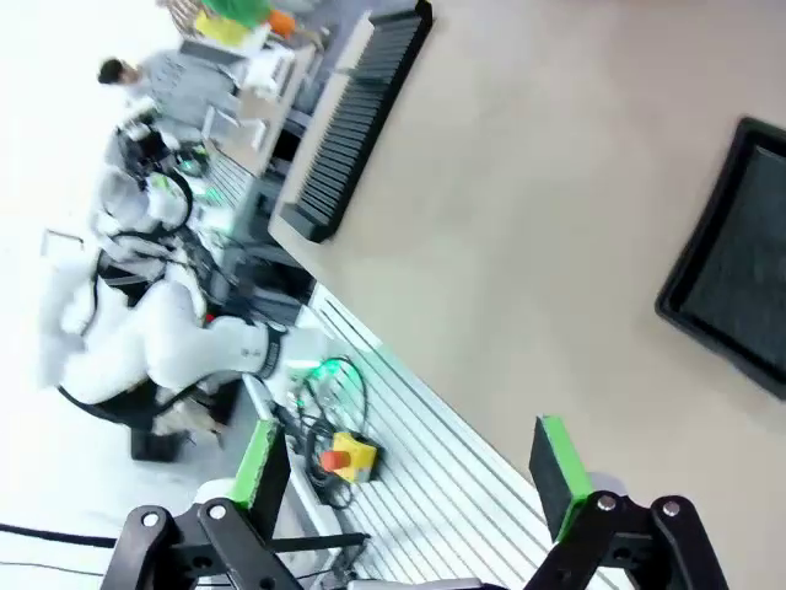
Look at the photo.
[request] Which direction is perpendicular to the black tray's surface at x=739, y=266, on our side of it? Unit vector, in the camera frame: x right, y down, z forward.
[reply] x=-0.79, y=-0.24, z=-0.57
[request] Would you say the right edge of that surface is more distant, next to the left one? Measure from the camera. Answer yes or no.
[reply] No
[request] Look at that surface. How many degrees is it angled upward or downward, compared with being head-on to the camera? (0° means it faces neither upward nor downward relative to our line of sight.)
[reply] Up by 18°
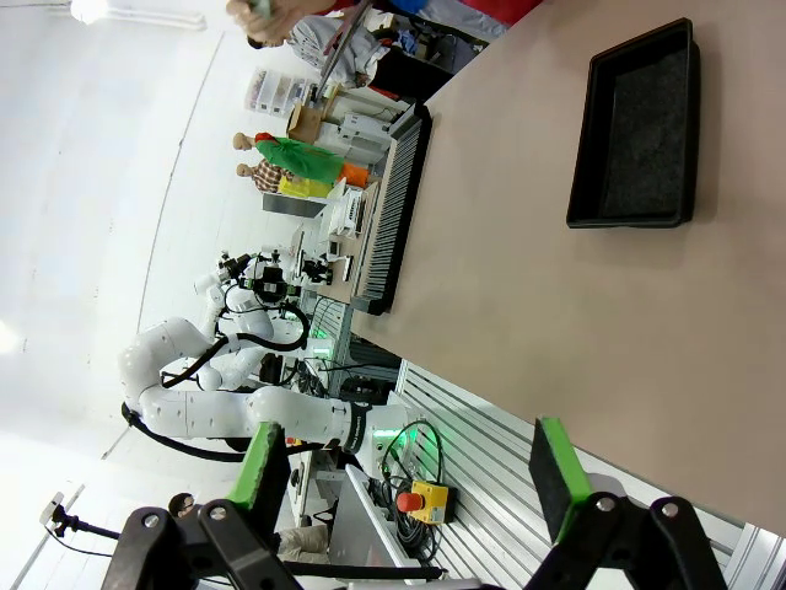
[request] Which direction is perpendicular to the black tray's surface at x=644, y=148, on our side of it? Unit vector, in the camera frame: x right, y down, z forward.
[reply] x=-0.94, y=-0.22, z=-0.27
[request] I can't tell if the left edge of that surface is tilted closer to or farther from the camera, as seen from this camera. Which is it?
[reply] Farther
